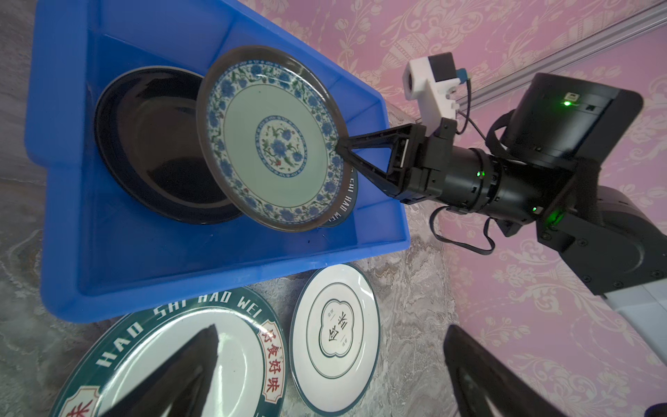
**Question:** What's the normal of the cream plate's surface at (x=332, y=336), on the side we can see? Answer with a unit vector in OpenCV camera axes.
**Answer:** (0.71, -0.21, -0.68)

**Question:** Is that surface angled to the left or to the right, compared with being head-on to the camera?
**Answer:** To the right

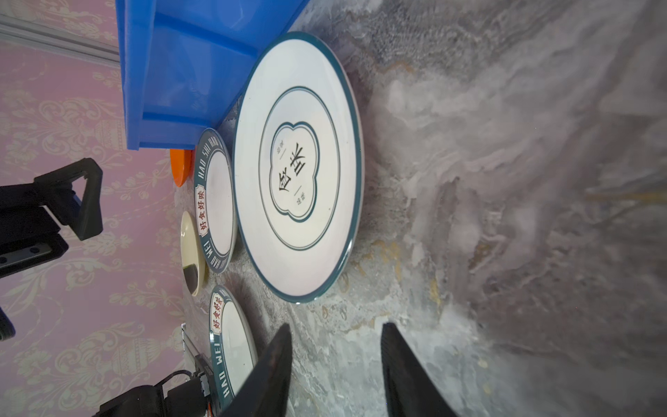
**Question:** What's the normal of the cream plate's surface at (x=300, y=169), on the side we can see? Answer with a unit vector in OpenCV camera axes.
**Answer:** (-0.76, 0.08, -0.65)

